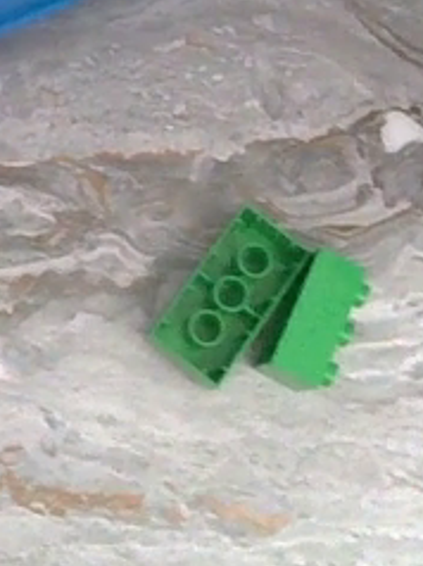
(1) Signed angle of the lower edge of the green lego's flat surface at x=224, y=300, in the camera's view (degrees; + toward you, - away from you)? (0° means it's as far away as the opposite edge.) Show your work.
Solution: Normal (right, down, forward): (0.11, -0.15, -0.98)
Result: 7
